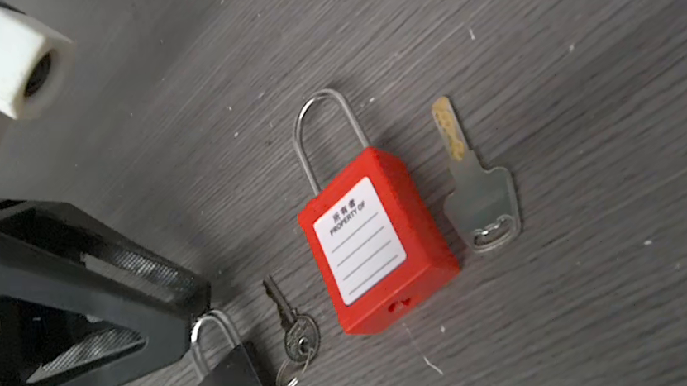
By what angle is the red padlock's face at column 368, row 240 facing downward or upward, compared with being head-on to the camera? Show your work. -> Normal (right, down, forward): x=-0.63, y=-0.17, z=-0.76
Result: up by 8 degrees
